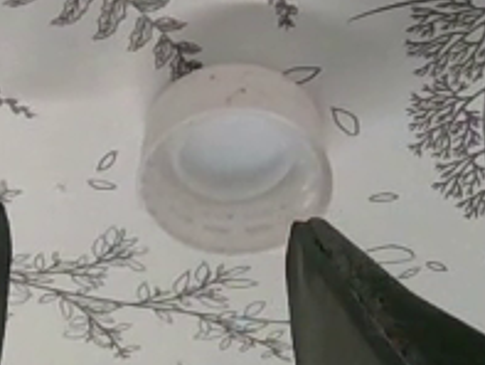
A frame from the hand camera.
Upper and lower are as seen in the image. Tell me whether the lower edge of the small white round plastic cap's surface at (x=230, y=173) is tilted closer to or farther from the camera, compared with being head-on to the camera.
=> Farther.
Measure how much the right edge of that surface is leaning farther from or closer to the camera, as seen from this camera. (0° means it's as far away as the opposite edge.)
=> Farther by 2°.
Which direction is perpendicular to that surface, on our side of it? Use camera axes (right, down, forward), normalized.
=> (0.05, 0.22, -0.97)
